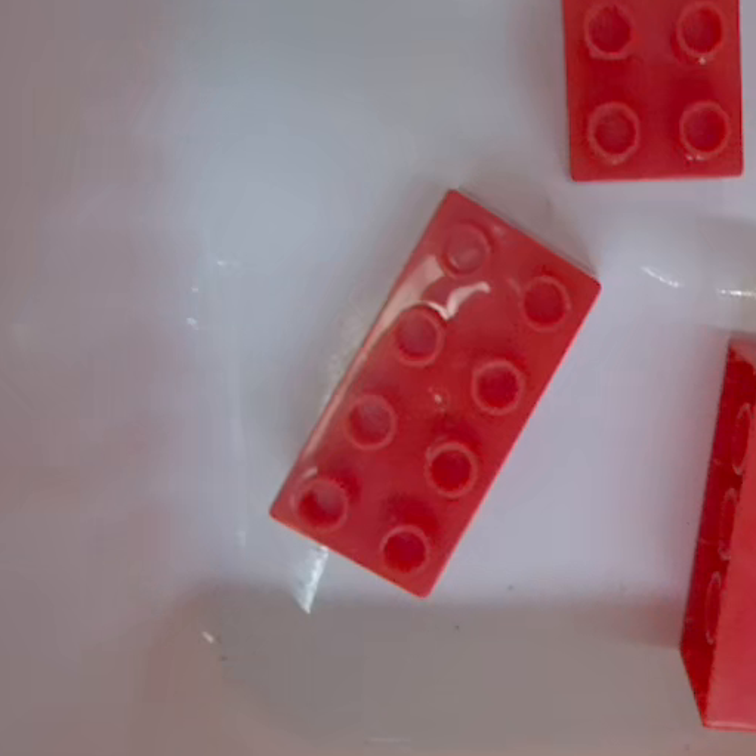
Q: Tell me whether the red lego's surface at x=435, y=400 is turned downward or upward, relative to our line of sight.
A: Down
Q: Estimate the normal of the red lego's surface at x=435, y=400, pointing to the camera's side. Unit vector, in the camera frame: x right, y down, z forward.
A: x=-0.16, y=0.17, z=-0.97
